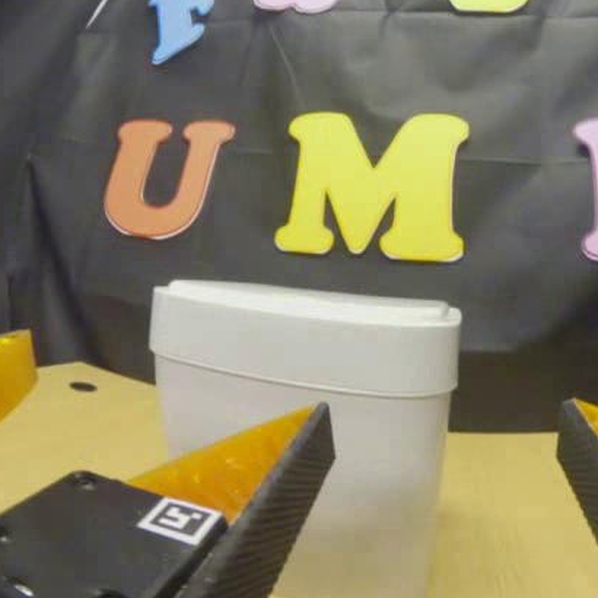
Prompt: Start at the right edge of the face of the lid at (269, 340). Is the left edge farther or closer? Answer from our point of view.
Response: farther

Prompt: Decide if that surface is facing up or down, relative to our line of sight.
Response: down

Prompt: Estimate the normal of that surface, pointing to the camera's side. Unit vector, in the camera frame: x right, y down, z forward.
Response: [-0.35, 0.07, -0.93]

